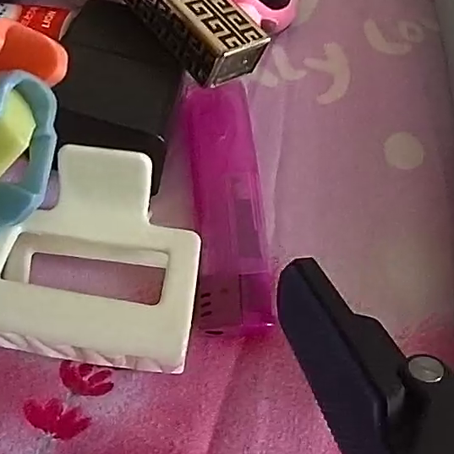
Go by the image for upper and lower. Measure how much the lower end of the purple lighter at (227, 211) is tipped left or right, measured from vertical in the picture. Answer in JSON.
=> {"direction": "right", "degrees": 6}
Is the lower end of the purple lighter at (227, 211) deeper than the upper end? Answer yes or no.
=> No
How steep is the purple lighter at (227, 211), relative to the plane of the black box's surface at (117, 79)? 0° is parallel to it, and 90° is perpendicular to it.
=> 3°
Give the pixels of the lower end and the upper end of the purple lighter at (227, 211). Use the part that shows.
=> (239, 337) and (211, 85)
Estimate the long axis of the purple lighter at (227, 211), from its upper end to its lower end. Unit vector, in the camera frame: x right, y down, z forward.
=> (0.10, 0.91, -0.41)
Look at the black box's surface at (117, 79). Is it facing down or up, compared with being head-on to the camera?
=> Up
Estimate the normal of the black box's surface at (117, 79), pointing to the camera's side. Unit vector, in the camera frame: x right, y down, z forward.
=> (0.20, -0.46, -0.86)
